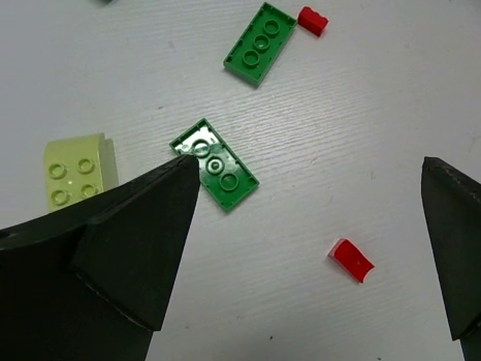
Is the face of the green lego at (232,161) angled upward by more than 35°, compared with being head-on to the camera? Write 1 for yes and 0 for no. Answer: 0
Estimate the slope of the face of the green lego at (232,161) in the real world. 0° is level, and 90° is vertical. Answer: 6°
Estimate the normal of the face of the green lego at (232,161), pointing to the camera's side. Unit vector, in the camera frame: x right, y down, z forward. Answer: [0.08, -0.19, -0.98]
